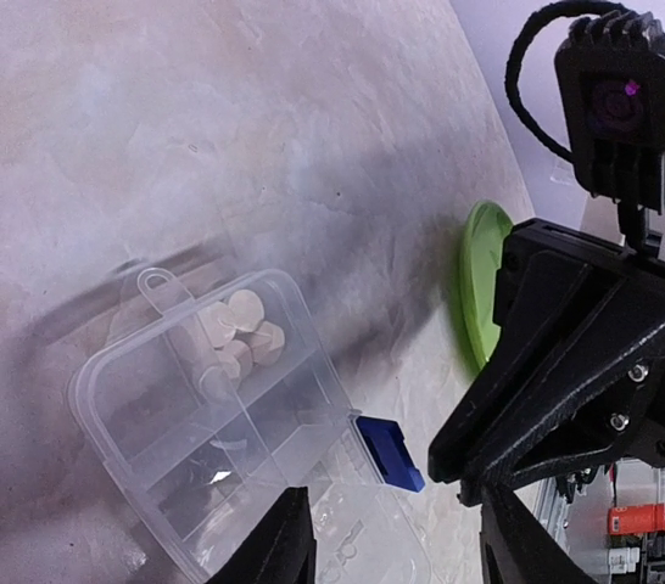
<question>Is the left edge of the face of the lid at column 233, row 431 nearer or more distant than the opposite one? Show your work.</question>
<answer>Normal (right, down, forward): x=0.75, y=-0.20, z=-0.64
Result: Nearer</answer>
